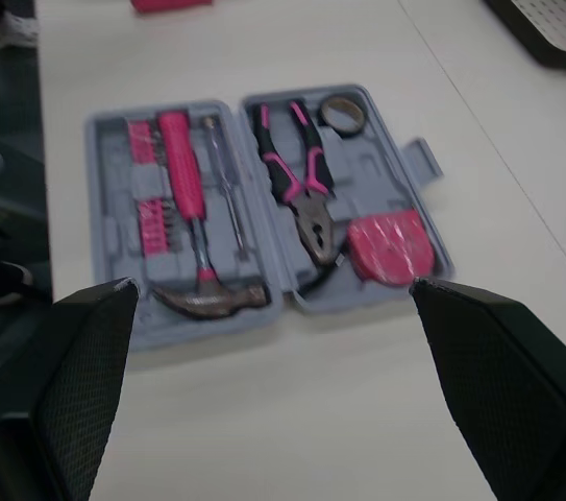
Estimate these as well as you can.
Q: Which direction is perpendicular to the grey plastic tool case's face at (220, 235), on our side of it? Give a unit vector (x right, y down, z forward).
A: (0.12, -0.49, -0.86)
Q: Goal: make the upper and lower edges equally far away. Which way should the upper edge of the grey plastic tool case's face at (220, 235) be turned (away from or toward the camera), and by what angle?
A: Turn it toward the camera by 32 degrees.
